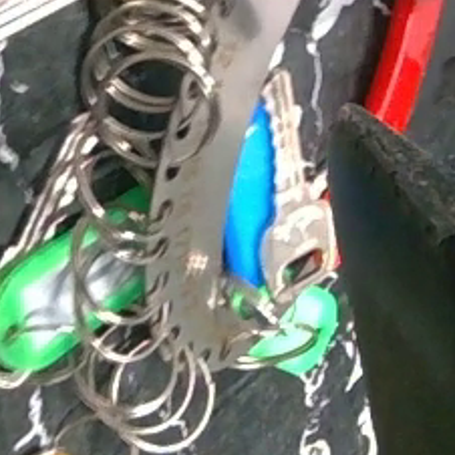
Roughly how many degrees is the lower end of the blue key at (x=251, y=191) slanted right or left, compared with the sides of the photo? 9° left
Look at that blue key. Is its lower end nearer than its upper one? no
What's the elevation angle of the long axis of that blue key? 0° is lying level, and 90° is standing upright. 7°
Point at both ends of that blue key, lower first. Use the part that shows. (x=237, y=282) and (x=265, y=104)
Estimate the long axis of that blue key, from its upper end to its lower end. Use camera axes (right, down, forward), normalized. x=-0.17, y=0.97, z=0.20
